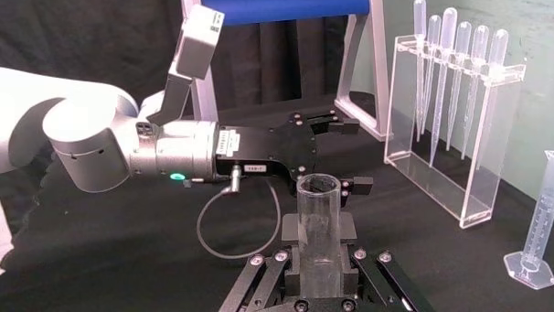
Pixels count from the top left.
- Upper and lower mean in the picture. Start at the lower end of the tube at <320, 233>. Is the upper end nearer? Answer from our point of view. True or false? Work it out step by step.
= Ends: upper <319, 174>; lower <320, 298>
Axis, lower to upper (right, down, forward): (-0.02, -0.98, -0.18)
Result: true
